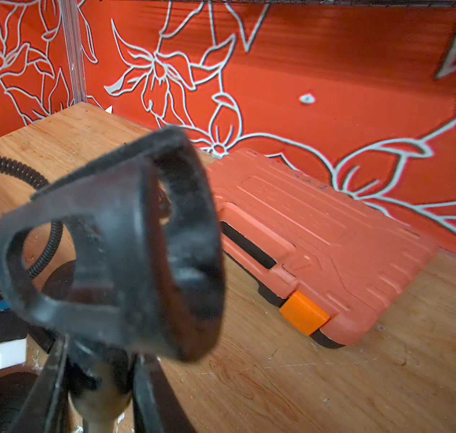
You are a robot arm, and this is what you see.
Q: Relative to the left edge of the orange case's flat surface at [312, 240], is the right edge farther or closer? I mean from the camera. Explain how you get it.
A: Normal (right, down, forward): x=0.24, y=-0.71, z=-0.66
Result: Farther
